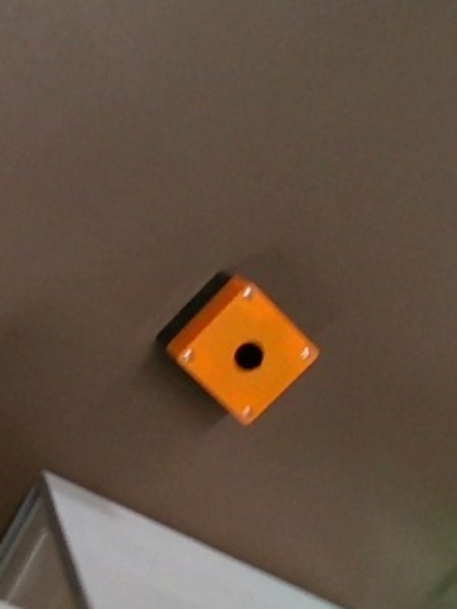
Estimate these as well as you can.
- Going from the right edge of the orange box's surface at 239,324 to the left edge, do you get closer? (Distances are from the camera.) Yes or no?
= Yes.
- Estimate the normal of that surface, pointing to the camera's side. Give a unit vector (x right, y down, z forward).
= (0.33, 0.19, -0.92)
